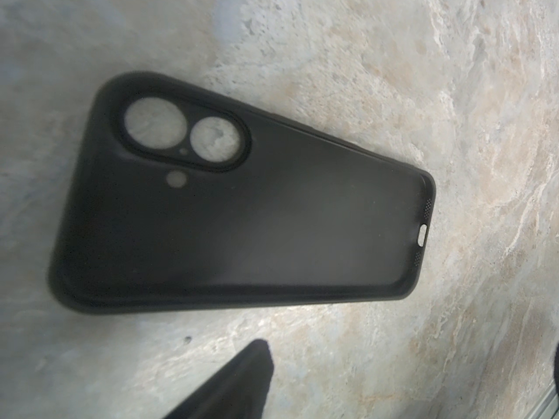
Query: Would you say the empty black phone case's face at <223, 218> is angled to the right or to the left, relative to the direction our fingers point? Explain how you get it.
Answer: Normal (right, down, forward): x=0.29, y=0.15, z=-0.95
Fingers: x=0.35, y=-0.51, z=0.79
Result: right
